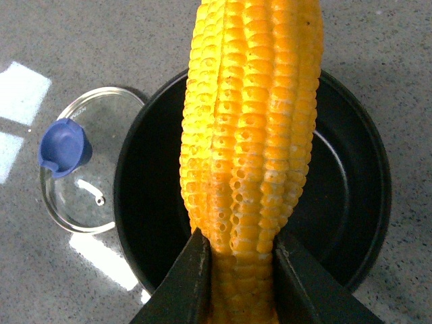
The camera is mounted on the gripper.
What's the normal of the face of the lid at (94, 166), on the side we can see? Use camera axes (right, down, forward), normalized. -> (-0.30, -0.18, -0.94)
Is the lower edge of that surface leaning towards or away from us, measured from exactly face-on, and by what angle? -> 13 degrees towards.
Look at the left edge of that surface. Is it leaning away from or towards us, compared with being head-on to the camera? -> Away.
